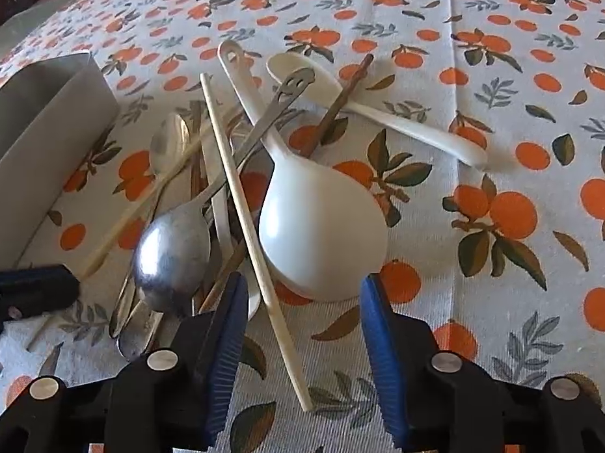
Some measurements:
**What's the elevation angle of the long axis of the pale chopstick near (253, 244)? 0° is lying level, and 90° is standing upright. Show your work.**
Ends: upper (204, 73); lower (310, 411)
Axis, lower to upper (right, down, forward): x=-0.32, y=-0.81, z=0.48
Up: x=-0.18, y=-0.57, z=-0.80
Result: 8°

